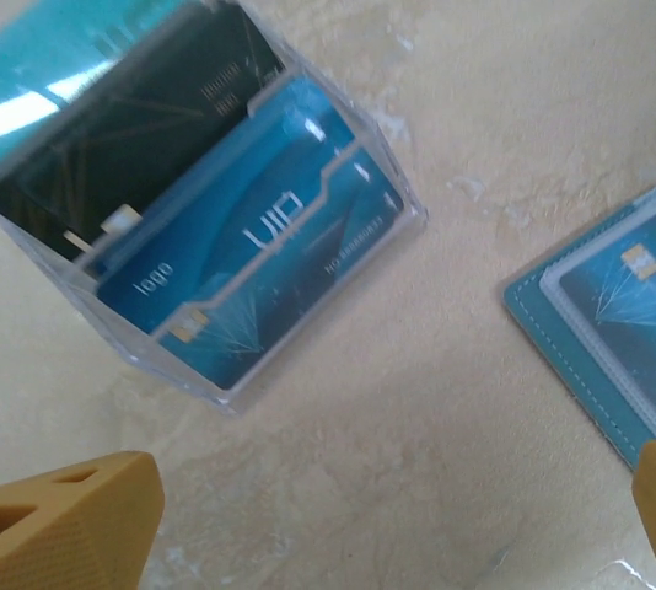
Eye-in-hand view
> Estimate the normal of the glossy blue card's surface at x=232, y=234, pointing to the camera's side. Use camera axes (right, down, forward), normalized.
[0.28, 0.25, -0.93]
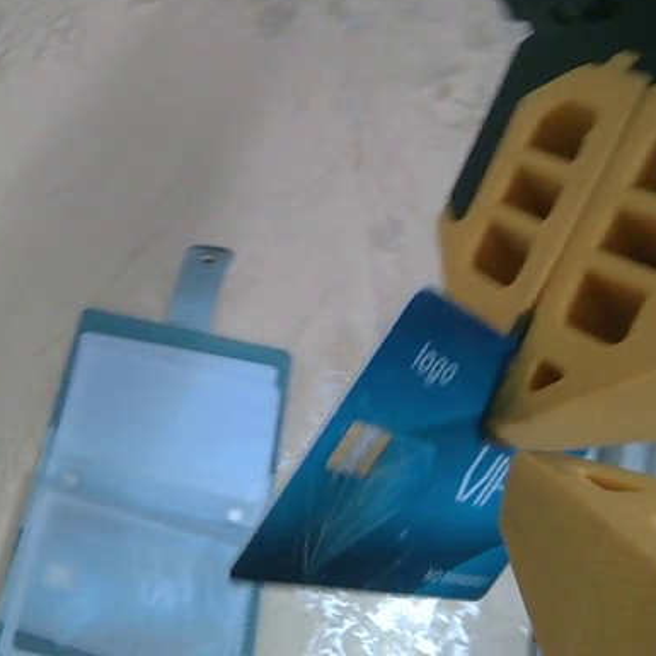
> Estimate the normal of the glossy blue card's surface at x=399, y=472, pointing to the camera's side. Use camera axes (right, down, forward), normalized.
[0.58, 0.47, -0.67]
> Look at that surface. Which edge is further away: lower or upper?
The lower edge.
